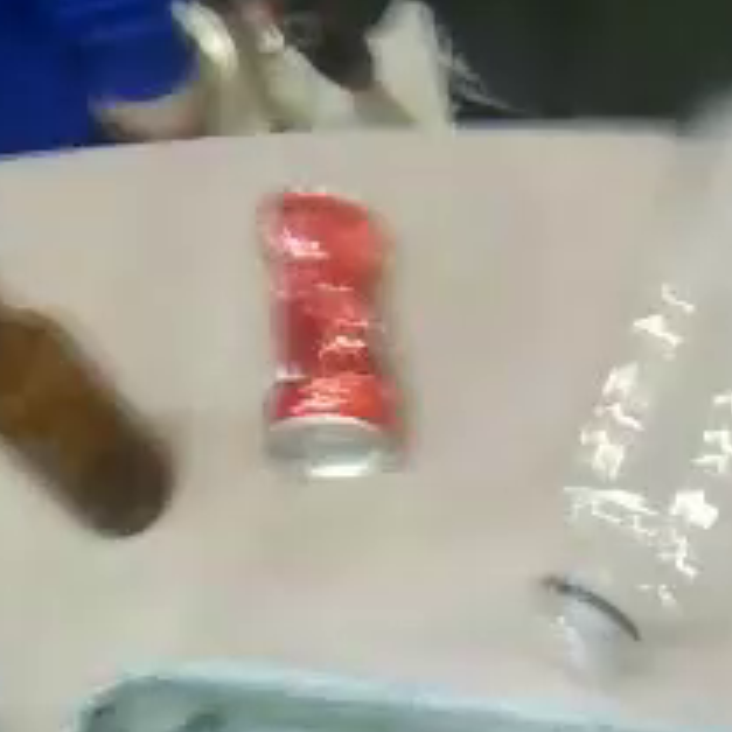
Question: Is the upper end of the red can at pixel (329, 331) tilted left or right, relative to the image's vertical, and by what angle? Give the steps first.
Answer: Ends: upper (314, 189); lower (339, 473)
Result: 5 degrees left

